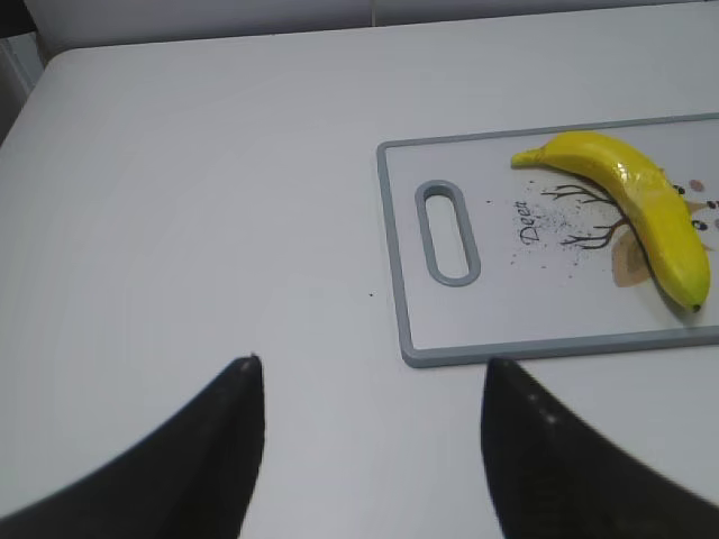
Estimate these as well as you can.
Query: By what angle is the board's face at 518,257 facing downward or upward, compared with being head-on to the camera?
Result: Up by 39°.
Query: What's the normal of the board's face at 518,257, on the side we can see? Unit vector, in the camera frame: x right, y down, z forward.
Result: (-0.06, -0.61, -0.79)
